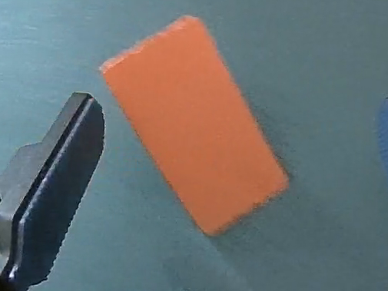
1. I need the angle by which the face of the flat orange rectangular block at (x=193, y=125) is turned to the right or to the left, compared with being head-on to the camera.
To the right by 14°.
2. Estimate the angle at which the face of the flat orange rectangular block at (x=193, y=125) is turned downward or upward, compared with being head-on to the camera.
Downward by 17°.
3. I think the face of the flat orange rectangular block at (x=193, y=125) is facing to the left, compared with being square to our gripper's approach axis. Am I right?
Nope.
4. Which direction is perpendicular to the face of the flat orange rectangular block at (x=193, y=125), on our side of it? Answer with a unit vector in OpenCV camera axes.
[0.23, 0.32, -0.92]
